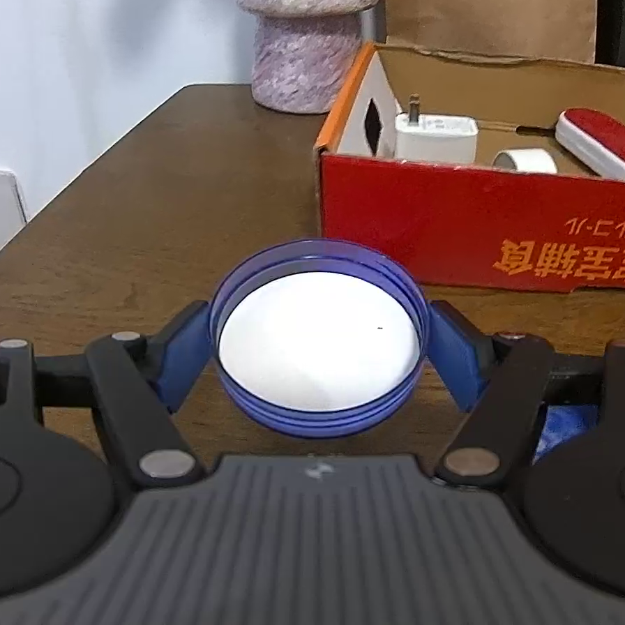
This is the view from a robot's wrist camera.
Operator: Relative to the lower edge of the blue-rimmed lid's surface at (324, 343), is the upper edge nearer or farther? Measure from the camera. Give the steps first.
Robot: Normal (right, down, forward): (-0.03, -0.55, -0.84)
Result: farther
